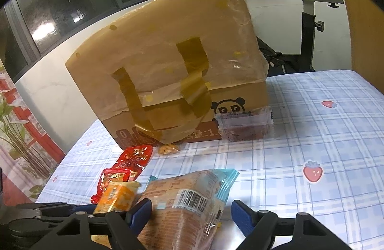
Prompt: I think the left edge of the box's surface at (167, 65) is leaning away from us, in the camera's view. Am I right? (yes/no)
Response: Yes

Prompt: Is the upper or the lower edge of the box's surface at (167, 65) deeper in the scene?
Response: Lower

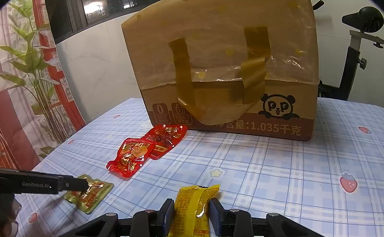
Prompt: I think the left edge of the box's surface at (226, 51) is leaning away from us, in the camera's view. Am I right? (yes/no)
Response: Yes

